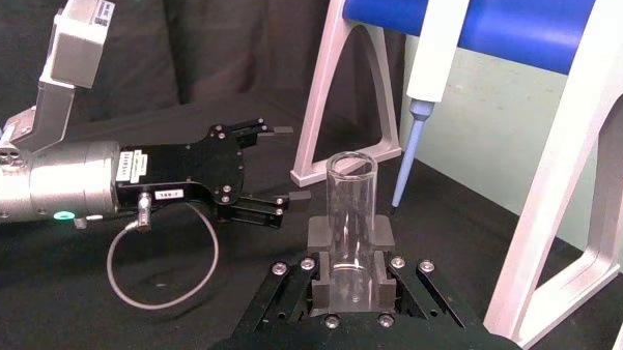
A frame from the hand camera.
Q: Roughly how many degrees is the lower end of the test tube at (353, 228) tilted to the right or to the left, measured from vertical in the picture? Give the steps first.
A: Ends: lower (356, 312); upper (351, 152)
Result: to the right by 2 degrees
